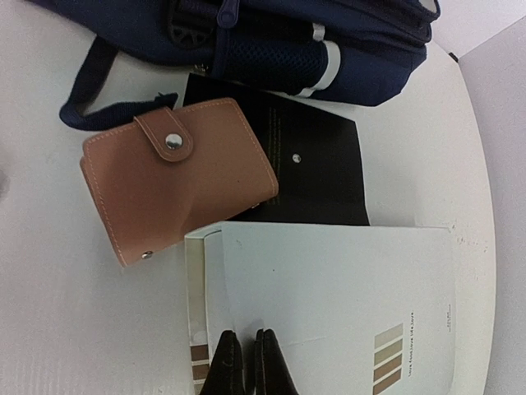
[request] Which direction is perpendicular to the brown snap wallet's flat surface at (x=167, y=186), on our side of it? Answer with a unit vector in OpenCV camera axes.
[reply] x=0.37, y=-0.24, z=-0.90
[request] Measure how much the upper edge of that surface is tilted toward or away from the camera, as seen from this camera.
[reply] away by 16 degrees
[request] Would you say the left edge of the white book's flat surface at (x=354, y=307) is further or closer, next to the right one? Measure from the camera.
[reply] closer
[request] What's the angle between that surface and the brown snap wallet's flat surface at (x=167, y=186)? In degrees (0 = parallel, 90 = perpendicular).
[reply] 9 degrees
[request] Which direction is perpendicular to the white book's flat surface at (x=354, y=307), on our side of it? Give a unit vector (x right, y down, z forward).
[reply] x=0.51, y=-0.26, z=-0.82
